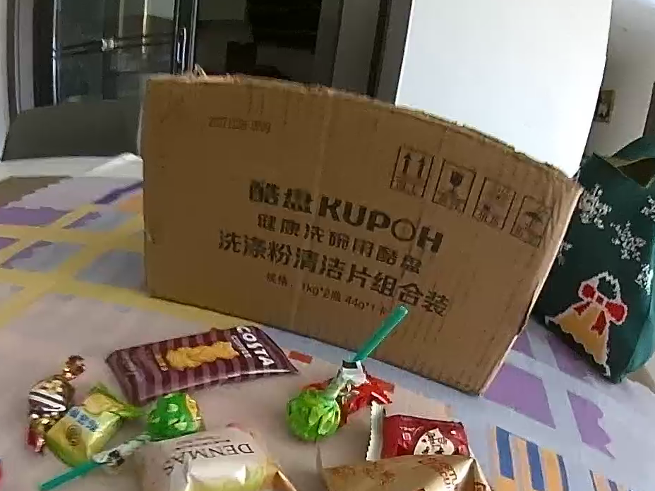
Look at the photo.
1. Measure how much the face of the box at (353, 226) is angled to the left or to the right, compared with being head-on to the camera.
To the left by 8 degrees
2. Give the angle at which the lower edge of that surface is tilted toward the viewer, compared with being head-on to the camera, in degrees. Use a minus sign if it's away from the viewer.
-18
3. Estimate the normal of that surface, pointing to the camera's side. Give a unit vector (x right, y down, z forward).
[-0.19, 0.35, -0.92]
